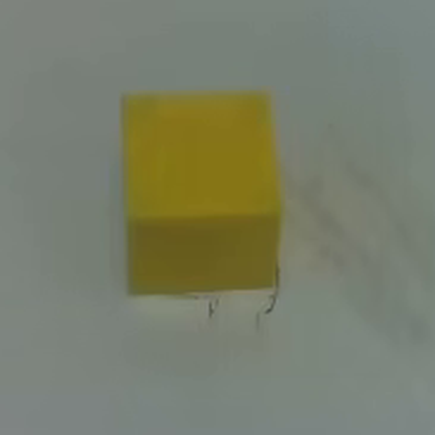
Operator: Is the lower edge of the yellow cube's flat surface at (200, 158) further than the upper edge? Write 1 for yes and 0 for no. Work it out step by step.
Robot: Normal (right, down, forward): [0.02, -0.53, -0.85]
Result: 0
